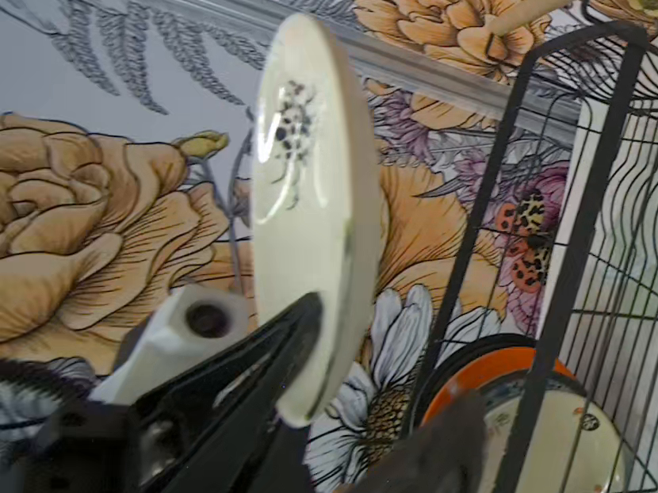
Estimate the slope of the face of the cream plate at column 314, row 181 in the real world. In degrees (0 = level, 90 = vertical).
28 deg.
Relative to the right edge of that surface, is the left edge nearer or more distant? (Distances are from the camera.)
More distant.
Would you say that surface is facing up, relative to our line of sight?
No.
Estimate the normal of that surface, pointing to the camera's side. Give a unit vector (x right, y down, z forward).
[-0.94, 0.14, -0.30]
